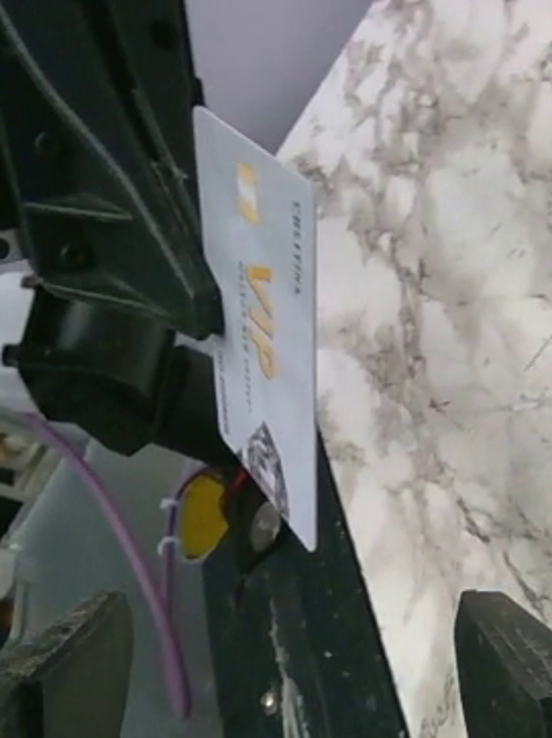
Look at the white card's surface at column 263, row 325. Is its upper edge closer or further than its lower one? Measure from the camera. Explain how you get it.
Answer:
Normal (right, down, forward): [-0.90, 0.24, -0.36]
Result: Closer.
